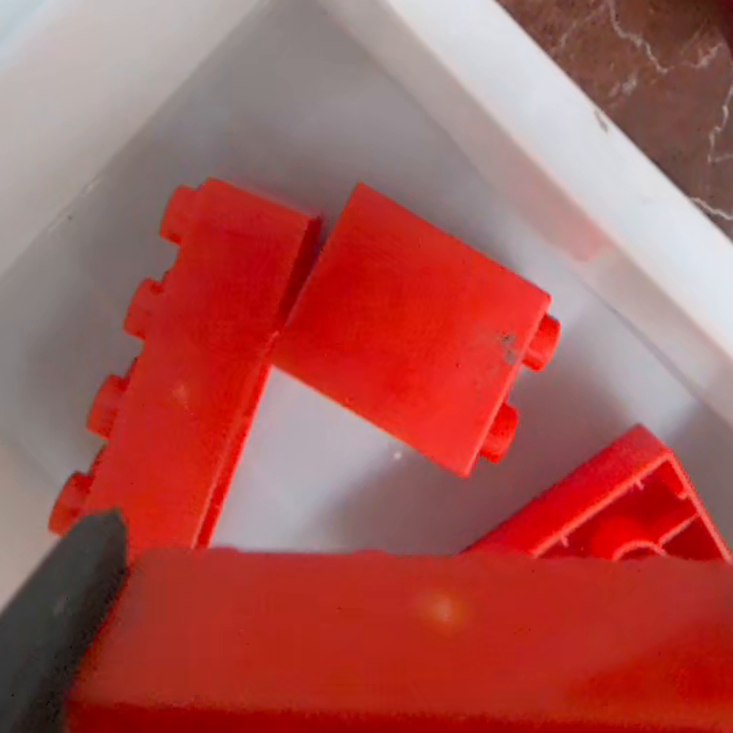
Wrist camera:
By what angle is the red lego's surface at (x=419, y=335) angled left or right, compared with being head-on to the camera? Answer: 1 deg left
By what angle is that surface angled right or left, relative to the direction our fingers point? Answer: 0 deg
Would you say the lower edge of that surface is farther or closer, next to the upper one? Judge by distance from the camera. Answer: Farther
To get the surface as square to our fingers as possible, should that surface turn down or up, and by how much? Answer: Turn it 33 deg down
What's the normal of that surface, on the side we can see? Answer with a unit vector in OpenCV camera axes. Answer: (-0.06, 0.20, -0.98)
